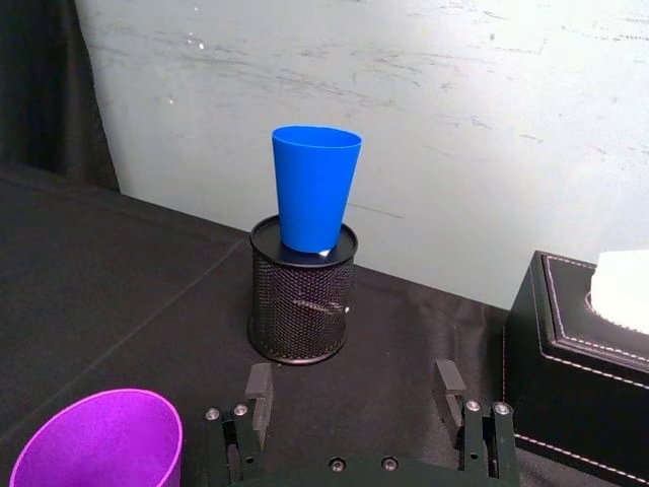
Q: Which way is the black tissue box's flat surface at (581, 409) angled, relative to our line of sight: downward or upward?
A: down
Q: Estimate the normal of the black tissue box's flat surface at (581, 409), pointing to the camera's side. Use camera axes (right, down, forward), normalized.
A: (-0.39, 0.45, -0.81)
